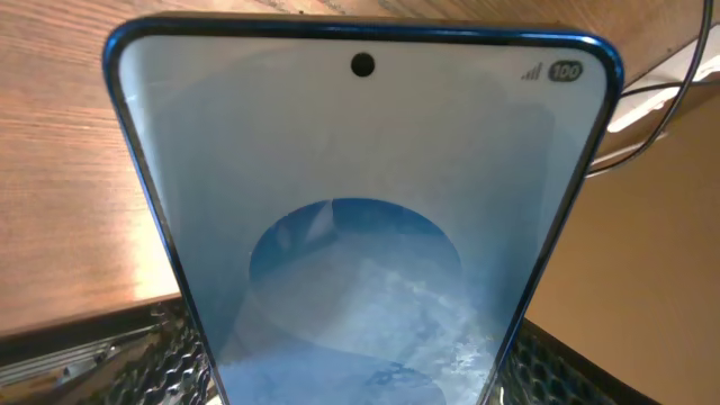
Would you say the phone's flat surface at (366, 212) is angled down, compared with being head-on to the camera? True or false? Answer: True
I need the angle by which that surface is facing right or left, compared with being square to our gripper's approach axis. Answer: Right by 1 degree
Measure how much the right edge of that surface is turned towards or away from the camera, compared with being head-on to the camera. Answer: Away by 2 degrees
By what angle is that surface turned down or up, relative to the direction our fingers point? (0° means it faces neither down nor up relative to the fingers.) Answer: Down by 5 degrees
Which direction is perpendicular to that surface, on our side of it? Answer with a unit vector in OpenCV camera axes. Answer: (0.01, 0.51, -0.86)
